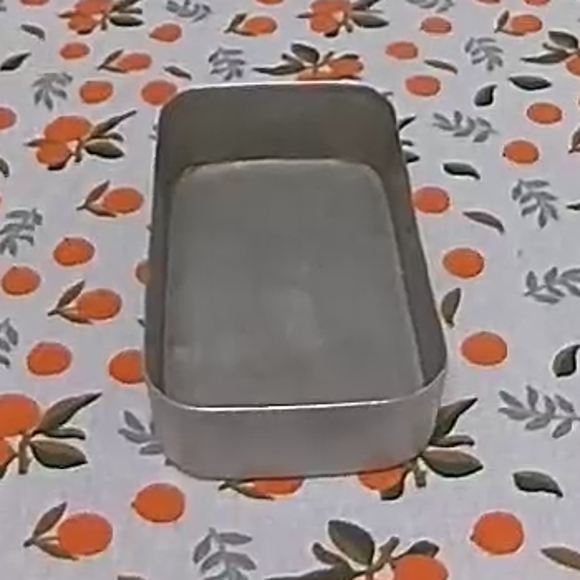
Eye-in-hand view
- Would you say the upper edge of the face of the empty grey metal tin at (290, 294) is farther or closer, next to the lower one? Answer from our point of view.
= Farther
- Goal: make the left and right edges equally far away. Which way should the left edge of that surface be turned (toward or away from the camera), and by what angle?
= 0°
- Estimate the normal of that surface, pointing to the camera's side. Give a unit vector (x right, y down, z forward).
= [0.01, -0.65, -0.76]
